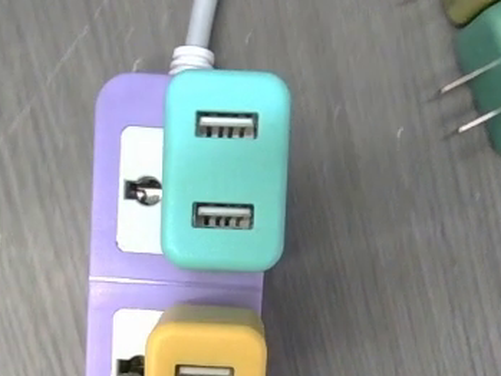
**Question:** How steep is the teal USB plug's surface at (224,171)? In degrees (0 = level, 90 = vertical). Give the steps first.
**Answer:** Normal (right, down, forward): x=0.05, y=-0.12, z=-0.99
Up: x=0.07, y=-0.12, z=-0.99
Result: 1 degree

